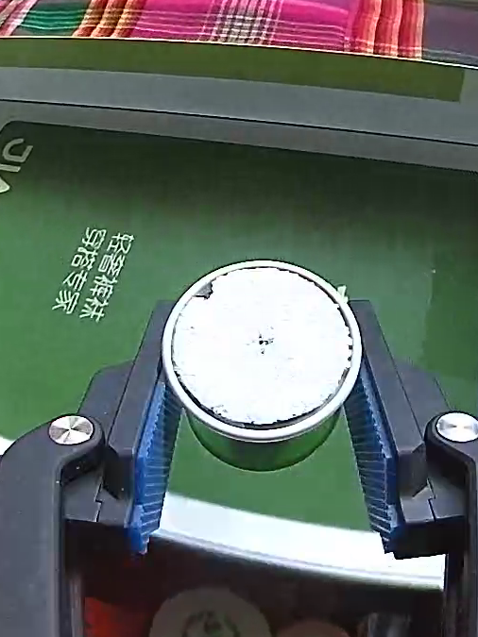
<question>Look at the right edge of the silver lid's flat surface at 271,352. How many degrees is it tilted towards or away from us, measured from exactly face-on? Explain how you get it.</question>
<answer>Normal (right, down, forward): (-0.05, -0.43, -0.90)
Result: 0°</answer>
